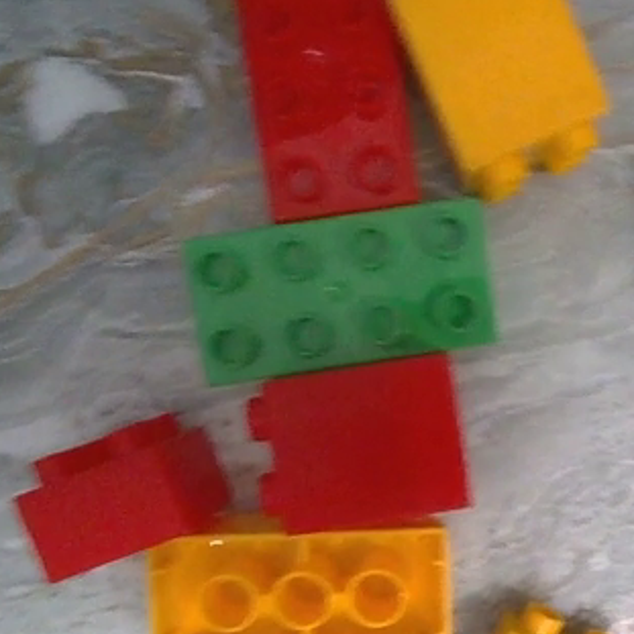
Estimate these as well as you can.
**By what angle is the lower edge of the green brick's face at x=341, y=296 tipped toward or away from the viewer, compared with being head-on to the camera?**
toward the viewer by 3°

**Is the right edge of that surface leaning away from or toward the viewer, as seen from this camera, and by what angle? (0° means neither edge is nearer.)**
toward the viewer by 10°

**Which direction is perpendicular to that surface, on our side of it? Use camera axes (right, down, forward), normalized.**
[-0.20, -0.03, -0.98]

